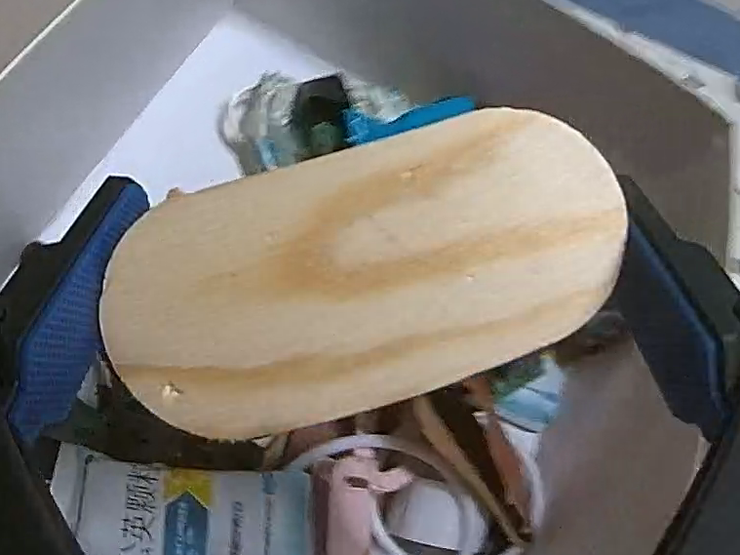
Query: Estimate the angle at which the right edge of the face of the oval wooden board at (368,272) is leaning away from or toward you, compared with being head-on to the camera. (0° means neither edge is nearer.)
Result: 2 deg away
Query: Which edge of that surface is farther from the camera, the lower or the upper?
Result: upper
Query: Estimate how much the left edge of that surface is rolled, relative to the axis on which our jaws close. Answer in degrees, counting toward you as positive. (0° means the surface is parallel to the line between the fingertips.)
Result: 1
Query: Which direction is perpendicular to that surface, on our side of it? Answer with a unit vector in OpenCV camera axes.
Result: x=0.04, y=-0.14, z=-0.99
